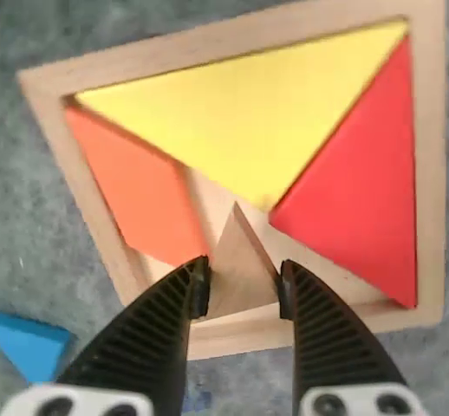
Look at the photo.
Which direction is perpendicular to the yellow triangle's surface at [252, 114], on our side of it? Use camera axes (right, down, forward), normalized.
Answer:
(-0.04, 0.42, -0.91)
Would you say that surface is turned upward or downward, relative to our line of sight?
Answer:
down
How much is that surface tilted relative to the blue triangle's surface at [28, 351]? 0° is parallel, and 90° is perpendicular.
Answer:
1°
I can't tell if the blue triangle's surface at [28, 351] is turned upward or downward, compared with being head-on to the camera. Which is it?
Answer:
down
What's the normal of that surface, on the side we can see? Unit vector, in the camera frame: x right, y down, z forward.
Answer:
(-0.03, 0.40, -0.91)
